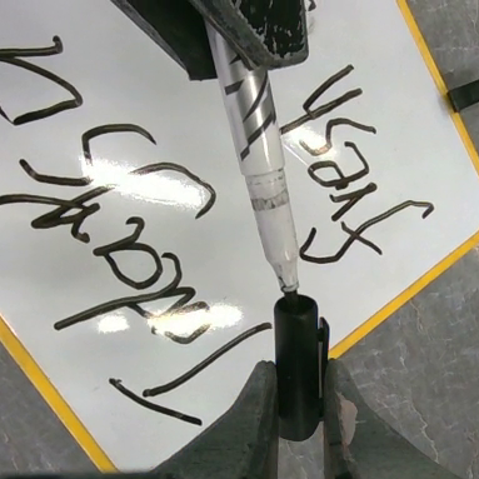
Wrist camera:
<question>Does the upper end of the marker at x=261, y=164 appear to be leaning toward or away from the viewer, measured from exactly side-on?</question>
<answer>Toward the viewer</answer>
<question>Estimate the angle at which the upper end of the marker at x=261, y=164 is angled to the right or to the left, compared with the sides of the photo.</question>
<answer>To the left by 13°</answer>
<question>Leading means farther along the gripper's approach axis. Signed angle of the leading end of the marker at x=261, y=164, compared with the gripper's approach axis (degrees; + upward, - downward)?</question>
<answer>67</answer>
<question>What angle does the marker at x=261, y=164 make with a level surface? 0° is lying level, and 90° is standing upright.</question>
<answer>8°</answer>
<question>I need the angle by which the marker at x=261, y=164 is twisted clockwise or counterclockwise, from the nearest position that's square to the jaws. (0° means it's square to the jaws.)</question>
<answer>Counterclockwise by 12°</answer>
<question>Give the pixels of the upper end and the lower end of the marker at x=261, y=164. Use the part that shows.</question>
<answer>x=227, y=21 and x=292, y=292</answer>
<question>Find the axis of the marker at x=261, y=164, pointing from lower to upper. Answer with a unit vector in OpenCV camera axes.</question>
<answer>[-0.25, -0.91, -0.32]</answer>
